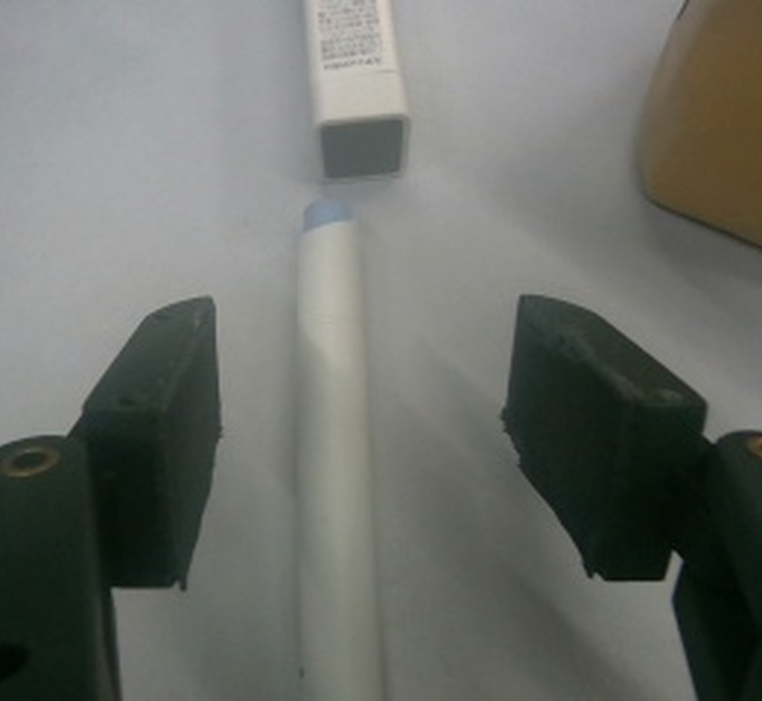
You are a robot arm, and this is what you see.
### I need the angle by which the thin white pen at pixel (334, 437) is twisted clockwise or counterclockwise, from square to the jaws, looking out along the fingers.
1 deg counterclockwise.

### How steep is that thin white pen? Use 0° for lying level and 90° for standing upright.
1 deg.

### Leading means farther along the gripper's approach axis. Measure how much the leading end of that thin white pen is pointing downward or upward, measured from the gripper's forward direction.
47 deg upward.

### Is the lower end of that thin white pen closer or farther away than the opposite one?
Closer.

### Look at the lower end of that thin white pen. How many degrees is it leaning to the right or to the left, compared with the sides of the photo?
1 deg to the right.

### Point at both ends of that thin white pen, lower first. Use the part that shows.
(340, 700) and (328, 199)

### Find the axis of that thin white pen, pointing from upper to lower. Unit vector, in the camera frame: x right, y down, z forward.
x=0.05, y=0.91, z=-0.42

